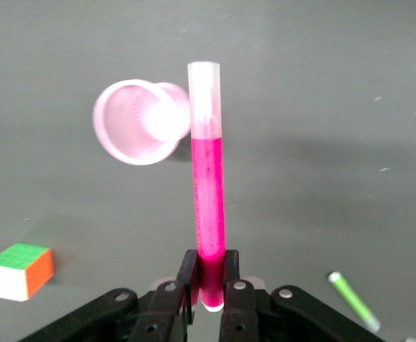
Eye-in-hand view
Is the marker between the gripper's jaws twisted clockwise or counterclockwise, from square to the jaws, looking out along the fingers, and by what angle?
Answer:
0 degrees.
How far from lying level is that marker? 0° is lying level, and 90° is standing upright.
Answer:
7 degrees.
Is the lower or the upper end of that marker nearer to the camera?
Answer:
The upper end.
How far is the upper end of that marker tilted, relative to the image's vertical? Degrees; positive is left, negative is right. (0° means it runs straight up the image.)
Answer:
2
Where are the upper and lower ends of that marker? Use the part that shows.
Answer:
column 204, row 62 and column 214, row 311
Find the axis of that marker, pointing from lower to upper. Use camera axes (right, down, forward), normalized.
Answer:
(-0.04, -0.98, -0.19)
